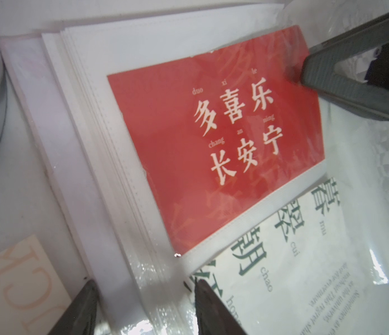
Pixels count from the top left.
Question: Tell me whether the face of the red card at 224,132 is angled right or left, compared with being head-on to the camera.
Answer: right

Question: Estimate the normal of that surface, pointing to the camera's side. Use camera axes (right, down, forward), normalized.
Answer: (0.62, -0.07, -0.78)

